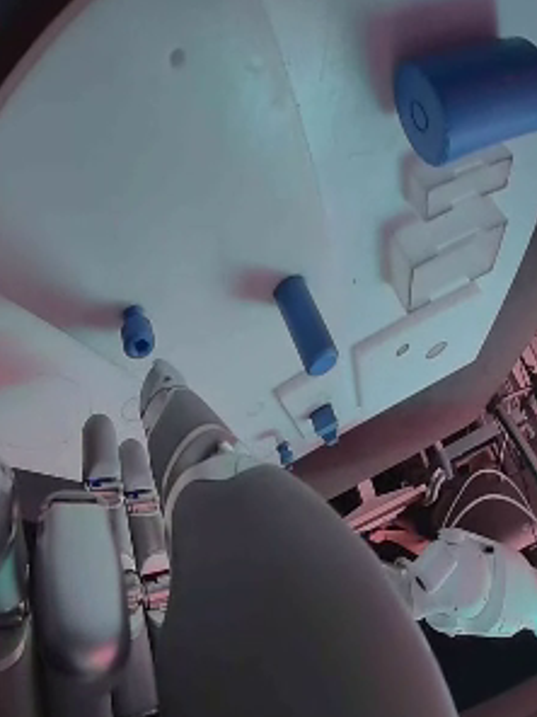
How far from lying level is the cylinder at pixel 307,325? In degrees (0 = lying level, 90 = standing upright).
88 degrees
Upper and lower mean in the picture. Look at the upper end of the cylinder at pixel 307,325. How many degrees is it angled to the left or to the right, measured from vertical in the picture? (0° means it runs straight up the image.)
Left by 26 degrees
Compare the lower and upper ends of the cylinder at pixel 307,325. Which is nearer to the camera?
Lower
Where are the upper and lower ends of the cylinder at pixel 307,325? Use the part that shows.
284,280 and 328,370
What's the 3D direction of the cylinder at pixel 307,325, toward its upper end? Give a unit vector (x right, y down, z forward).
(-0.38, -0.76, 0.53)
